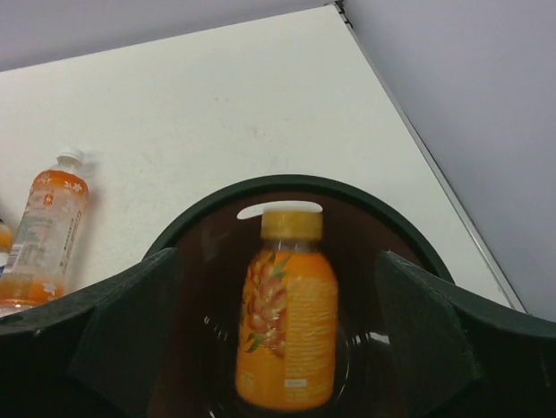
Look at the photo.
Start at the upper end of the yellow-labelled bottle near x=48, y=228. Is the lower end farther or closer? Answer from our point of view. closer
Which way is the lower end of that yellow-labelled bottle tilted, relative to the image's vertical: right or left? left
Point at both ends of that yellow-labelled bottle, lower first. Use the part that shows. x=26, y=315 and x=69, y=147
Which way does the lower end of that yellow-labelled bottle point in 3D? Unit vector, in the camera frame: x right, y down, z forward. x=0.05, y=0.89, z=-0.45
